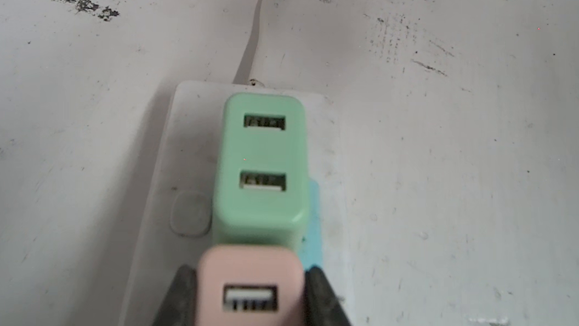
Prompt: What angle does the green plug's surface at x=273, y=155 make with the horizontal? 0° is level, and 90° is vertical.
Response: 2 deg

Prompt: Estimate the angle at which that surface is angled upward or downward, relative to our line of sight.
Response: up by 29 deg

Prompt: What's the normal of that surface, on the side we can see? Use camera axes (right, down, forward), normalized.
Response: [0.12, -0.47, -0.87]

